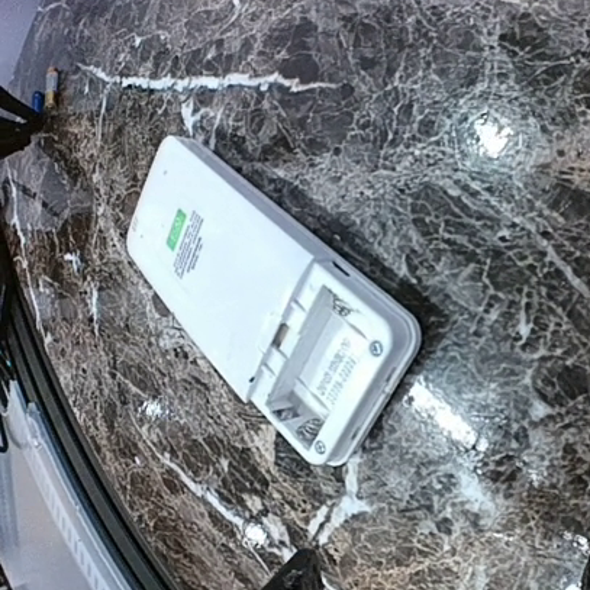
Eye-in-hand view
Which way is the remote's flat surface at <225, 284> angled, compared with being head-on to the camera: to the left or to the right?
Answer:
Left.
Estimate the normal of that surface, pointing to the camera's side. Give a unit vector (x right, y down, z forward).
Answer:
(-0.65, -0.02, -0.76)
